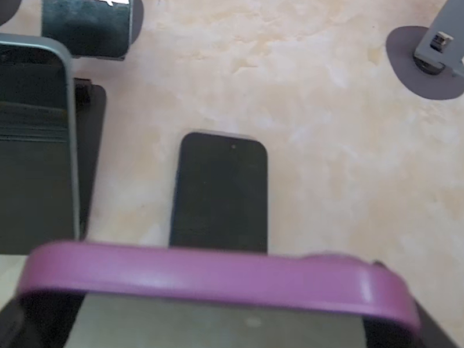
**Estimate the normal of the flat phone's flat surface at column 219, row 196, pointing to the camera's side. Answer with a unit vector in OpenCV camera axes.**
[0.20, -0.28, -0.94]

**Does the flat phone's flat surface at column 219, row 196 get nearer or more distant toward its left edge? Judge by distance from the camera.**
Nearer.

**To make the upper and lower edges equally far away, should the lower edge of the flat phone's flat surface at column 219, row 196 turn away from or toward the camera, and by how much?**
Turn it 14 degrees away from the camera.

